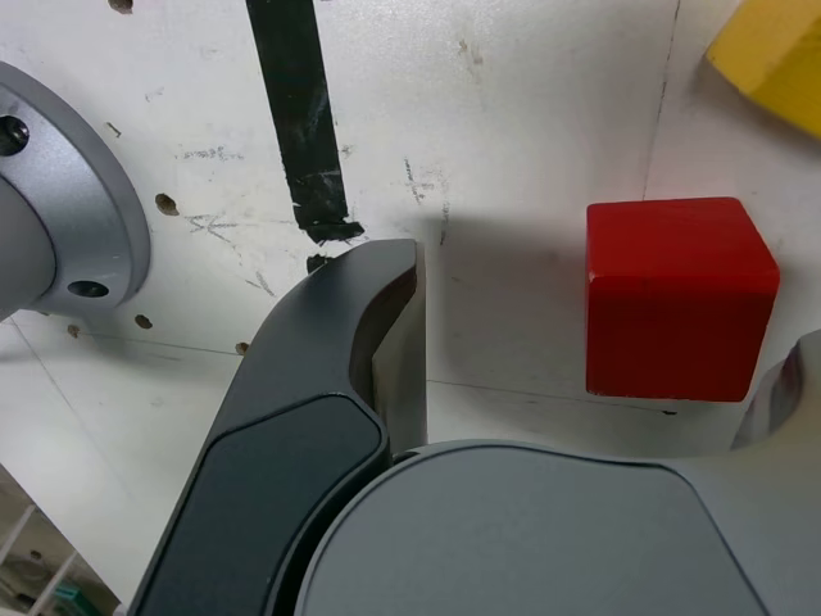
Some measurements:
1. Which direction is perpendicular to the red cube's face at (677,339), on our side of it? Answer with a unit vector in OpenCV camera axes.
[-0.28, 0.55, -0.79]
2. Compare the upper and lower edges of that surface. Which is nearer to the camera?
Upper.
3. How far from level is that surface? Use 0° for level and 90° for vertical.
4 degrees.
